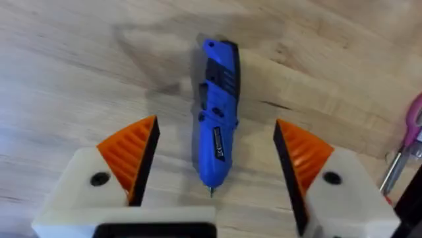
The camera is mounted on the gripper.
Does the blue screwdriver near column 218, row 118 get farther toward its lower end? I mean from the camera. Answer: yes
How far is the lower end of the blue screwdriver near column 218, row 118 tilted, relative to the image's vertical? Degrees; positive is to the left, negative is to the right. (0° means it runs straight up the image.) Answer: 6
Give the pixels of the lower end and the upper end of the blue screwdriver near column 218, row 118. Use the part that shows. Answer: column 211, row 196 and column 226, row 40
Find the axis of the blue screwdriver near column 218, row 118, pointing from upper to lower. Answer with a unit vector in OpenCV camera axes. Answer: [-0.09, 0.97, 0.22]
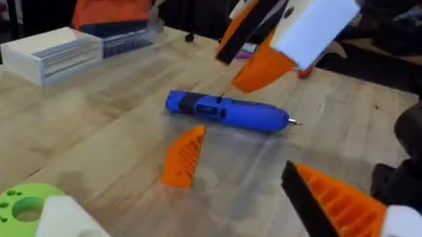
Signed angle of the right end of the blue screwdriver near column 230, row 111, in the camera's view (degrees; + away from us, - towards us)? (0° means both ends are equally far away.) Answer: 0
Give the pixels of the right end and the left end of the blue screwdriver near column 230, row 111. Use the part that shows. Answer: column 300, row 125 and column 166, row 98
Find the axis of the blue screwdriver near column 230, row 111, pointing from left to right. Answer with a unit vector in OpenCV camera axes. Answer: [0.97, 0.22, -0.04]
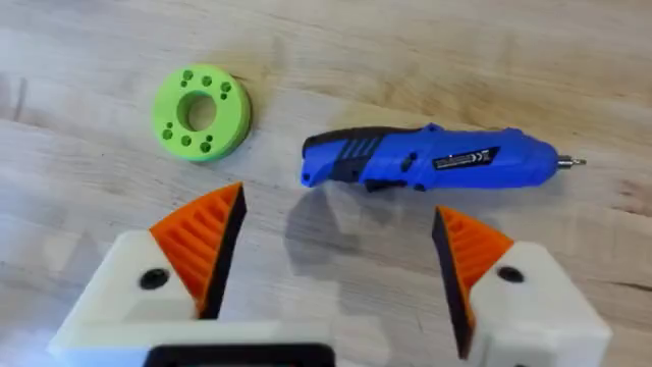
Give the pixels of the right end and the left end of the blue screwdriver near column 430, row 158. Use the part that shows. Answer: column 585, row 162 and column 301, row 155
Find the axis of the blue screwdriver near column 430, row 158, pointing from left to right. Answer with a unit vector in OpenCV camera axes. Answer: [0.98, 0.04, -0.17]
